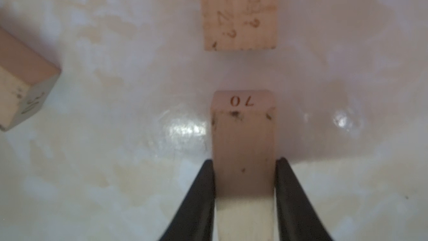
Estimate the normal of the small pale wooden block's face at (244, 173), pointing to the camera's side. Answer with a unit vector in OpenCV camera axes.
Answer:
x=-0.13, y=0.55, z=-0.83
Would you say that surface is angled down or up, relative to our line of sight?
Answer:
Down.
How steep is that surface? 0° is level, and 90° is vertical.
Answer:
1 deg.
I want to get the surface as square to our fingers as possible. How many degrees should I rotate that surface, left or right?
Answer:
Turn it right by 1 deg.
